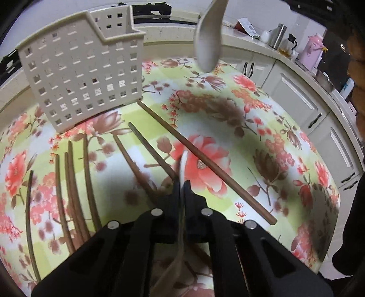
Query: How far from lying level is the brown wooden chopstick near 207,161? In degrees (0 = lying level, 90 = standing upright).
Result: 0°
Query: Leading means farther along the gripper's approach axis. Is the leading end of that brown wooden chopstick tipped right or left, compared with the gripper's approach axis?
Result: Left
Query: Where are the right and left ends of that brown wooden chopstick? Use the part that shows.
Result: 275,223 and 137,101
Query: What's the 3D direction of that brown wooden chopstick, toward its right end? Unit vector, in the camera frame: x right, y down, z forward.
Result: (0.72, 0.64, -0.27)
